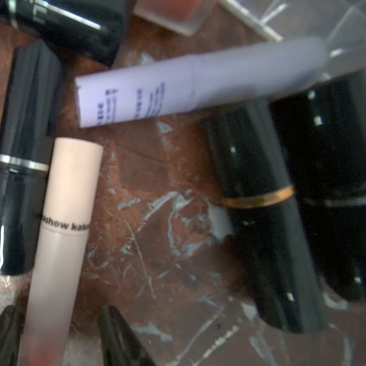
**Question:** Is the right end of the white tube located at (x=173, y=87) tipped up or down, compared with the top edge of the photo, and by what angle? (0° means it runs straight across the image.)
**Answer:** up by 11 degrees

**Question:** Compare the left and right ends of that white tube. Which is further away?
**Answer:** right

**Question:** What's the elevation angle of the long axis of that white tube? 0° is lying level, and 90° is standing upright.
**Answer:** 3 degrees

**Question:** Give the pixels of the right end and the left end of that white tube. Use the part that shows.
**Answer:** (x=327, y=58) and (x=76, y=105)

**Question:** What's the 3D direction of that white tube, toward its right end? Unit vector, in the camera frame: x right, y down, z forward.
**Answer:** (0.86, -0.16, 0.49)

